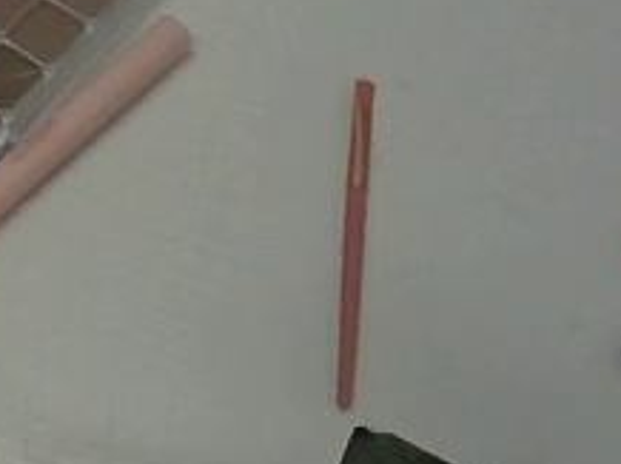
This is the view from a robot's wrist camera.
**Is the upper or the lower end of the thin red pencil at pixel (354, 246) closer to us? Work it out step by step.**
Ends: lower (344, 408); upper (363, 81)
Axis, upper to lower (right, down, forward): (-0.06, 0.91, -0.41)
Result: the lower end

